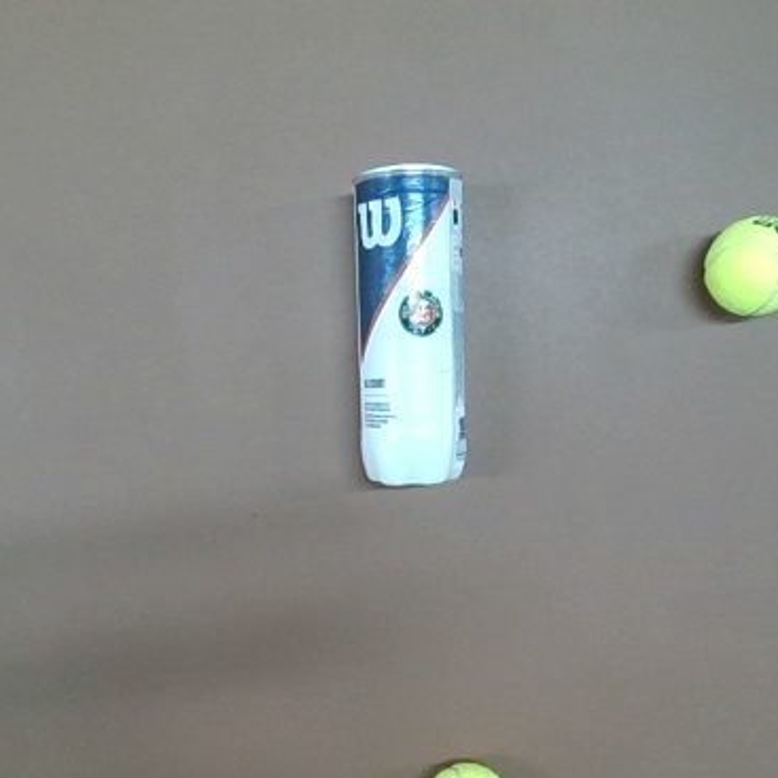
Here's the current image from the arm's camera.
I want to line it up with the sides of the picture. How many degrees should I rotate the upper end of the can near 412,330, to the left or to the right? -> Turn it right by 1°
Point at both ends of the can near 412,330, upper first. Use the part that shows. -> 408,164 and 416,484
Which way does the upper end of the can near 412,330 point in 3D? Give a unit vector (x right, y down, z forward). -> x=-0.03, y=-1.00, z=-0.03
